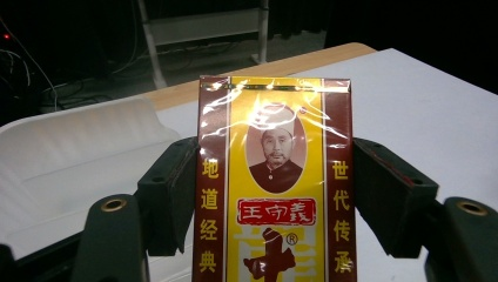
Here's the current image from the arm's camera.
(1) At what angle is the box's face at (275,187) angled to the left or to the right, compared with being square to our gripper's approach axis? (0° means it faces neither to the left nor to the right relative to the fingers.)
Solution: 0 degrees.
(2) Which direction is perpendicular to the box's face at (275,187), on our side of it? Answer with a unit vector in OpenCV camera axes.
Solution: (0.01, -0.19, -0.98)
